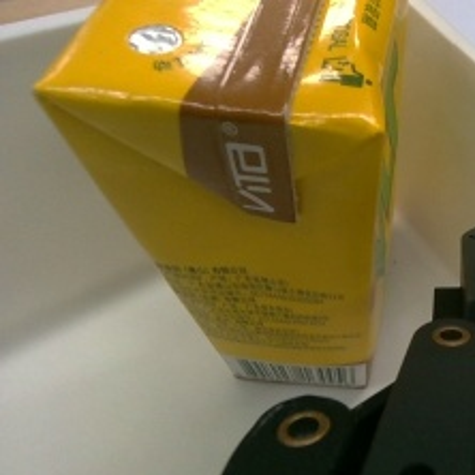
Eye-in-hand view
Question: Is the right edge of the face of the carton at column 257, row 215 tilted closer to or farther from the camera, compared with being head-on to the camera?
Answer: closer

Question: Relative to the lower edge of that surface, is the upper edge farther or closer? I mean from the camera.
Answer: closer

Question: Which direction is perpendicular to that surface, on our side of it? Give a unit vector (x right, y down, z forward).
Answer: [-0.25, 0.82, -0.52]

